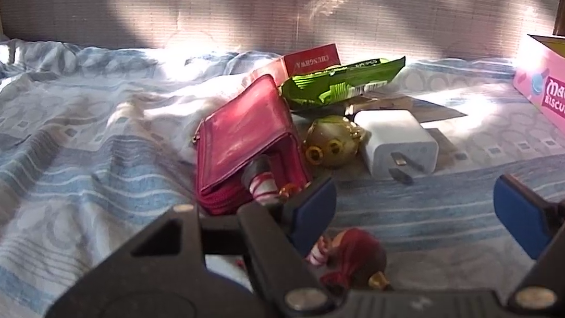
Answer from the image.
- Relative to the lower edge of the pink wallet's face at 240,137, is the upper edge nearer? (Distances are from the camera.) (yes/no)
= no
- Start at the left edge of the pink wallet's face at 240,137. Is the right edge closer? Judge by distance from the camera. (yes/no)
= yes
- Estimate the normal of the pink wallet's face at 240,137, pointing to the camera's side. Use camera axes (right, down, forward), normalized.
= (-0.56, -0.67, -0.49)
